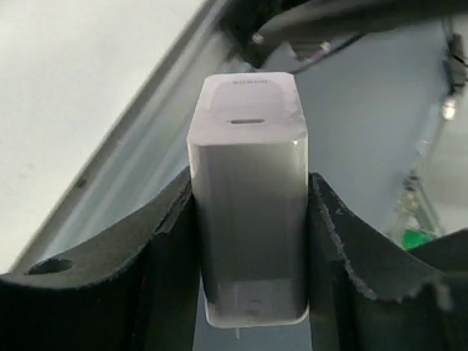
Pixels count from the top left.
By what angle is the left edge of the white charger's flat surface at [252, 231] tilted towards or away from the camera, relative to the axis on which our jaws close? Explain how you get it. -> Normal (right, down, forward): x=-0.01, y=0.46, z=-0.89
Line between the fingertips: x=1.00, y=0.02, z=-0.10
Result: towards by 5 degrees
